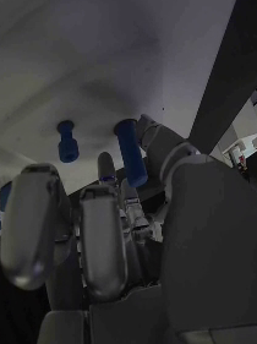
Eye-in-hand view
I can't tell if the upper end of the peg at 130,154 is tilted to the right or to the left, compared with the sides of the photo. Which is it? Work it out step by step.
Ends: upper 122,121; lower 139,187
Result: Left
